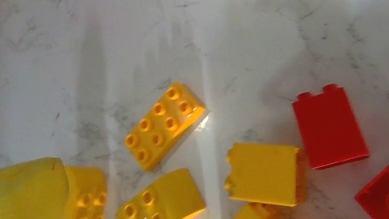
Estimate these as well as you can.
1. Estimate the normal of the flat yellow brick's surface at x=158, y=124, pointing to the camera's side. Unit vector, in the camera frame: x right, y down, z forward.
(-0.46, -0.16, -0.88)
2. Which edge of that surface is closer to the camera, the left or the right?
Right
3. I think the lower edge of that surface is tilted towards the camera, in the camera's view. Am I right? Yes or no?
Yes
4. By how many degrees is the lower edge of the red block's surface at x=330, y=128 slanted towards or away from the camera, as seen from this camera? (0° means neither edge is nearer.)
Towards by 7°
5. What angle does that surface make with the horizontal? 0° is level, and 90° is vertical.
1°
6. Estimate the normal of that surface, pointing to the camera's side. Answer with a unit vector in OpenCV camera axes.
(-0.47, -0.18, -0.86)
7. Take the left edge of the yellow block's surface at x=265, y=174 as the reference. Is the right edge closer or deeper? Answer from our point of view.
Closer
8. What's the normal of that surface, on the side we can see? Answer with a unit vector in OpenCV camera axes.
(-0.46, -0.17, -0.87)
